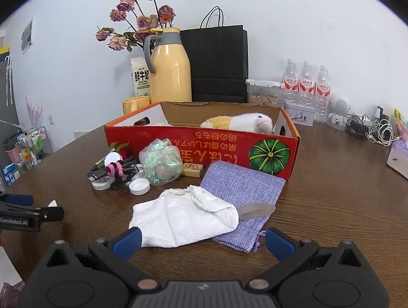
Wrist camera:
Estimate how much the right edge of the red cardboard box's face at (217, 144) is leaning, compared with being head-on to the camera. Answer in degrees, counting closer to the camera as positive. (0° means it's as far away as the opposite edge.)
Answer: 13
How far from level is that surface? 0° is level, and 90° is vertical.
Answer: 88 degrees
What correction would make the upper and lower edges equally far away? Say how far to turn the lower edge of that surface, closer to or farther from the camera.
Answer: Turn it 24 degrees closer to the camera
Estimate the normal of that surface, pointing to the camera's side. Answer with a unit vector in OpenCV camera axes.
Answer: [-0.26, 0.45, -0.86]
